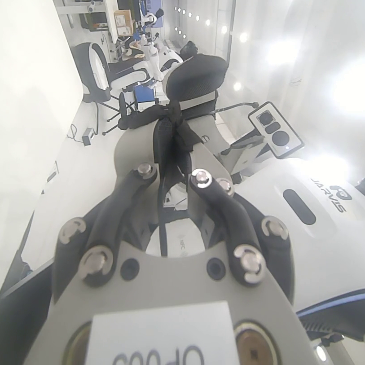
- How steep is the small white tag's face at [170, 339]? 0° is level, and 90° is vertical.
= 88 degrees
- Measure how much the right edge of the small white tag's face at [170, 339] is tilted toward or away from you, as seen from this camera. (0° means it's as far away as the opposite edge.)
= 3 degrees toward
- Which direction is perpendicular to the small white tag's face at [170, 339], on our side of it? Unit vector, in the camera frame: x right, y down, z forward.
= [0.00, -0.61, -0.79]
